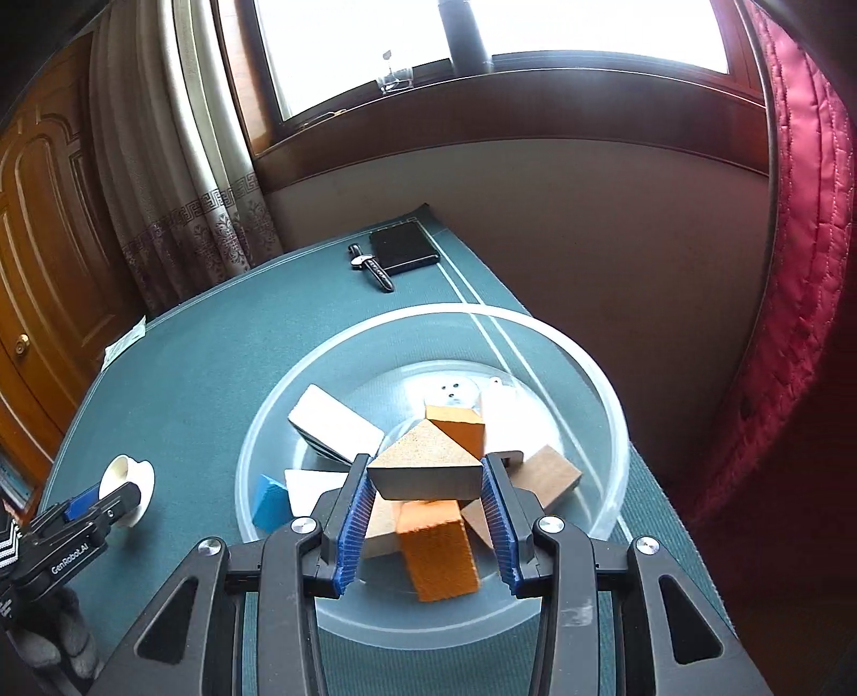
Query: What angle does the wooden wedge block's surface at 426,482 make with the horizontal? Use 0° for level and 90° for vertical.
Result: 83 deg
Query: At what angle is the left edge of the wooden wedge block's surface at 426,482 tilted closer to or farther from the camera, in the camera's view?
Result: 2 deg farther from the camera
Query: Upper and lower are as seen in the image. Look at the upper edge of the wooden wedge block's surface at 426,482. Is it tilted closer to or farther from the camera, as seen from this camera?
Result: closer to the camera
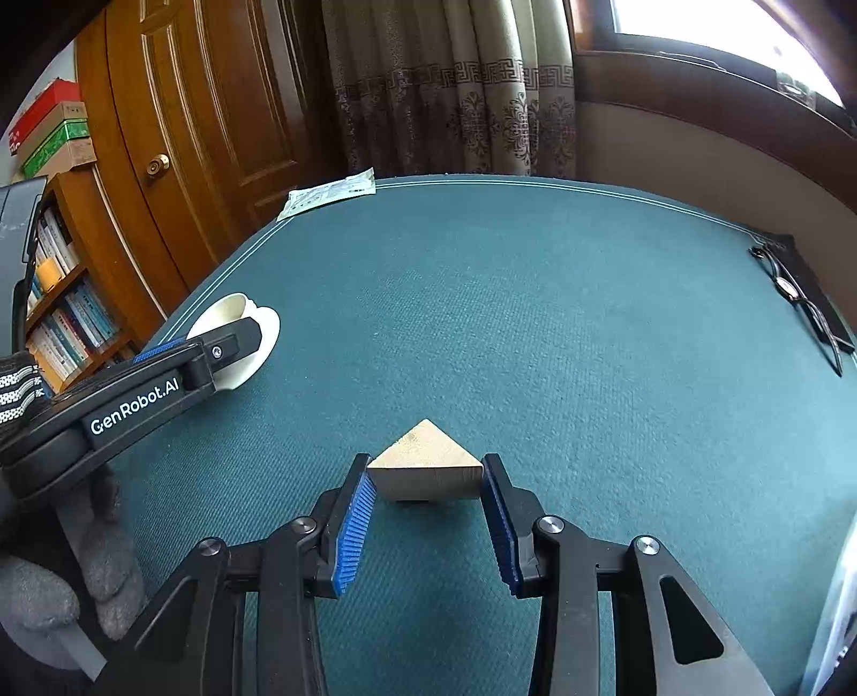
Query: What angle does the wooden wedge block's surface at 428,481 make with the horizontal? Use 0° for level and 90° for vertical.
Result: 82 deg
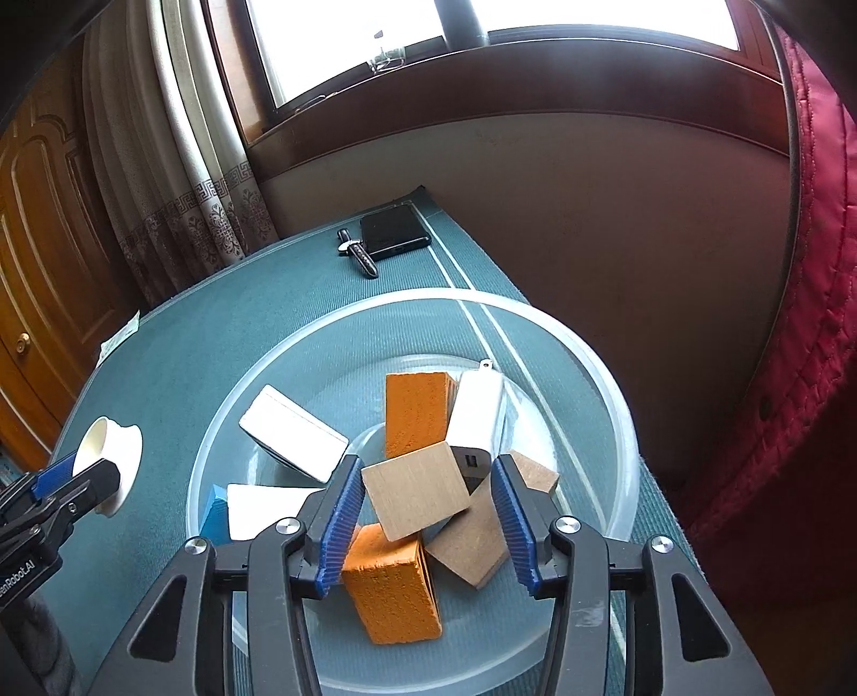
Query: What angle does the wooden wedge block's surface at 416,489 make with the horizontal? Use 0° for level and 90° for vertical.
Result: 41 deg
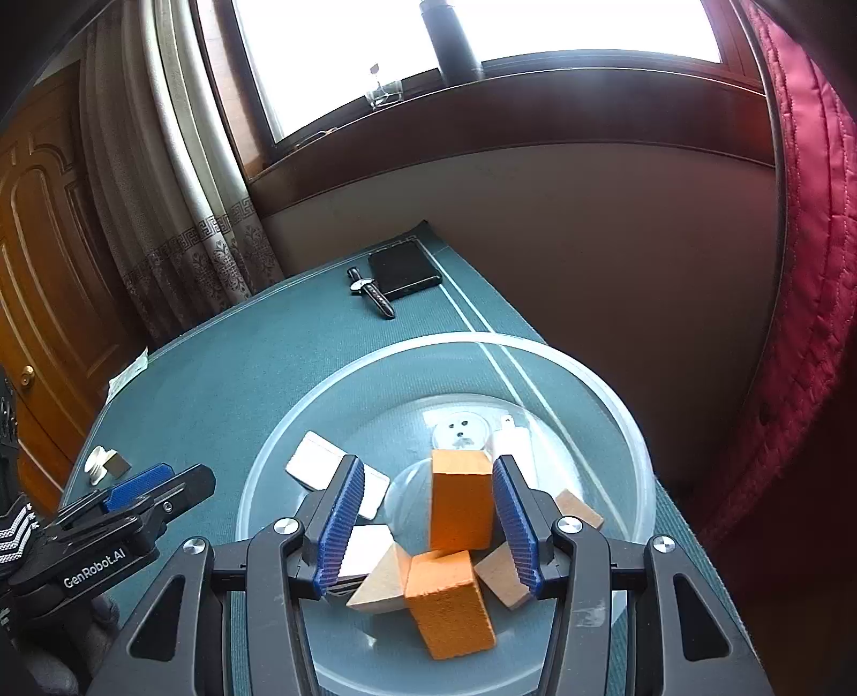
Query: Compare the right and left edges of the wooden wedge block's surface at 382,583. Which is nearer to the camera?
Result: the right edge
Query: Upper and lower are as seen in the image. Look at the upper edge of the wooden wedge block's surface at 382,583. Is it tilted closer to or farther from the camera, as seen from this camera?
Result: farther from the camera
